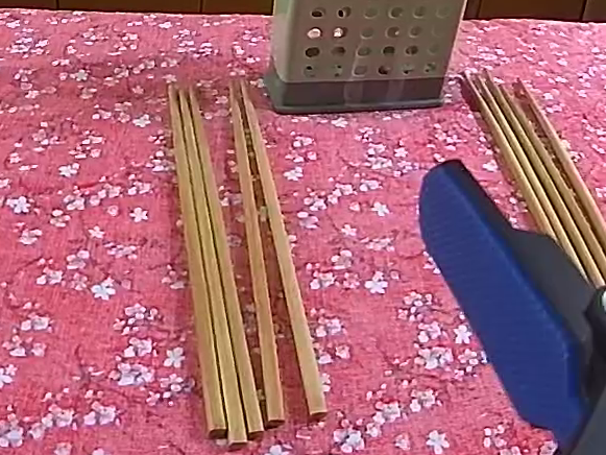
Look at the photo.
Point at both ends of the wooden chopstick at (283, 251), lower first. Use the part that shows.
(319, 420) and (242, 81)
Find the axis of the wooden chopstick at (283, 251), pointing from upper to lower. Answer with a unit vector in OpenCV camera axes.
x=0.20, y=0.68, z=-0.71
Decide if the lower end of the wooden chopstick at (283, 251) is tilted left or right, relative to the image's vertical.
Right
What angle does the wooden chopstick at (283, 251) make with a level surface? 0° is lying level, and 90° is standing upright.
1°
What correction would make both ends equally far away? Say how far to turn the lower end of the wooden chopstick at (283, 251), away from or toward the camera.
Turn it 48° away from the camera
